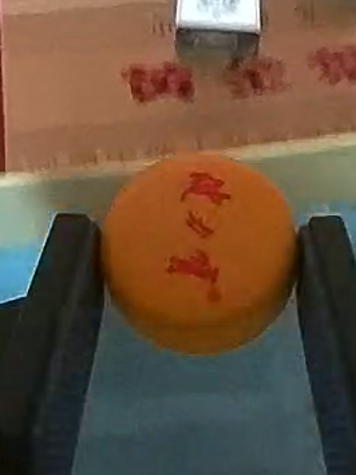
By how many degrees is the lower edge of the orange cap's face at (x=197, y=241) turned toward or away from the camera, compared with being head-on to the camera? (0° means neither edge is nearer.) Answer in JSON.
{"direction": "toward", "degrees": 20}
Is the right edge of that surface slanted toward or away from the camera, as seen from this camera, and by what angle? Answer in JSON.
{"direction": "none", "degrees": 0}
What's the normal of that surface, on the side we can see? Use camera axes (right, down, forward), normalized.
[-0.02, -0.35, -0.94]
